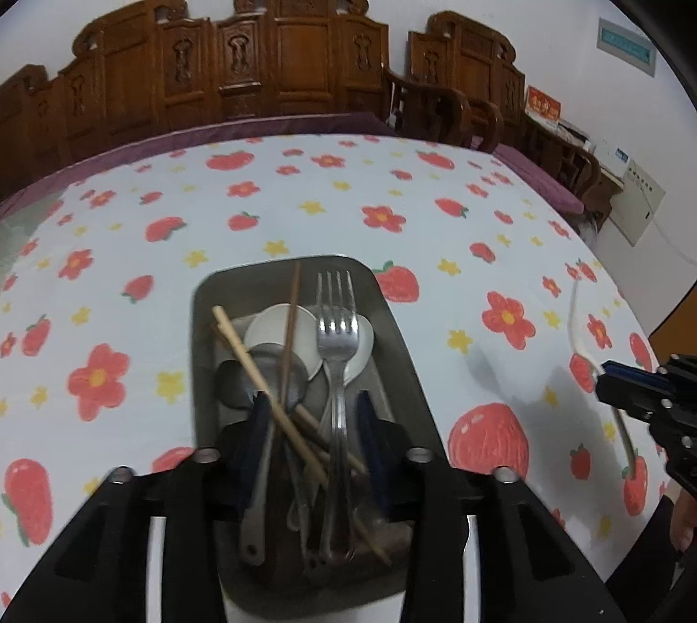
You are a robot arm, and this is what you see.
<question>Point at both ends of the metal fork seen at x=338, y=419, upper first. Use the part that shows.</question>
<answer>x=337, y=271 and x=335, y=564</answer>
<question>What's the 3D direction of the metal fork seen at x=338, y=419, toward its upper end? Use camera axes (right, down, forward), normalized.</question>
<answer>x=-0.03, y=-0.82, z=0.57</answer>
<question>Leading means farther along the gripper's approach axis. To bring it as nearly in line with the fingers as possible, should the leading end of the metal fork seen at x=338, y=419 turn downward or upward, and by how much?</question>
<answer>Turn it down by 43°.</answer>
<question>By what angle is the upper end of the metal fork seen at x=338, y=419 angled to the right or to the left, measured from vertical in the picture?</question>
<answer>0°.</answer>
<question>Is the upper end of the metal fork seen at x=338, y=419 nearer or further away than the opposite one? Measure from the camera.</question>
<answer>Further away.</answer>
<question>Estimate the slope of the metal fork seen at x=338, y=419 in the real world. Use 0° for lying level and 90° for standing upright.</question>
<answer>3°.</answer>
